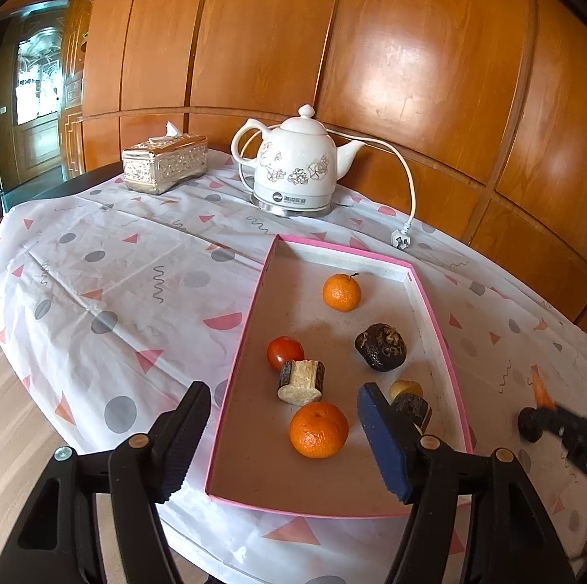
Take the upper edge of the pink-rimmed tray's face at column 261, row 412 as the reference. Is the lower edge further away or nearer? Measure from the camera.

nearer

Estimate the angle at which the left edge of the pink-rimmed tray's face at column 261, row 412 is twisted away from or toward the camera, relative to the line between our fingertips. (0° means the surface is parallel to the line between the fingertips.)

8 degrees toward the camera

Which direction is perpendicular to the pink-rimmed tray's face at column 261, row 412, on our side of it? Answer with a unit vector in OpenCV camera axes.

[0.18, -0.76, -0.63]

